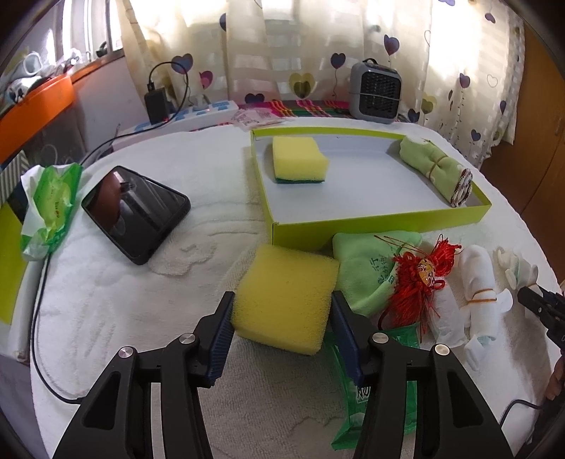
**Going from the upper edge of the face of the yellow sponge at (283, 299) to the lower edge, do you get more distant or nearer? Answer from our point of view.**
Nearer.

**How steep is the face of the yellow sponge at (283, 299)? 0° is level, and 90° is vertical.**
6 deg.

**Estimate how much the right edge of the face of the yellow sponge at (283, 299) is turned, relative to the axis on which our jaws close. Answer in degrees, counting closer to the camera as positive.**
-1

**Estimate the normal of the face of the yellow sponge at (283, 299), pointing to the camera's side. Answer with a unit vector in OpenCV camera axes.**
x=0.03, y=-0.72, z=-0.70

